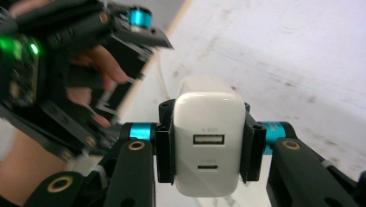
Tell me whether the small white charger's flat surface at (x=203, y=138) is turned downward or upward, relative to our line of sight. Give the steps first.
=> Normal (right, down, forward): x=-0.04, y=0.29, z=-0.96
Result: down
